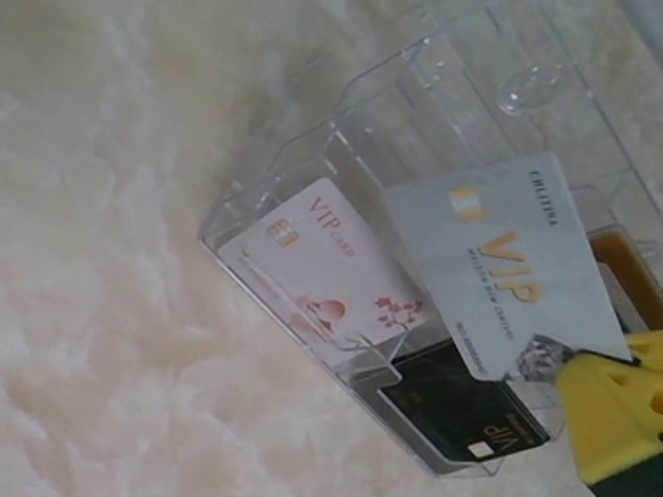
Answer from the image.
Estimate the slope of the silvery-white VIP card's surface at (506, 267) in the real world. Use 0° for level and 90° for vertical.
90 deg
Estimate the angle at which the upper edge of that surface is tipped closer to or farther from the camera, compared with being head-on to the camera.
24 deg closer
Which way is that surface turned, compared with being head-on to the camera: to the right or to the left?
left
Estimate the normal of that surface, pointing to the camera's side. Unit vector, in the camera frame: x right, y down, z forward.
x=-0.60, y=0.35, z=-0.72
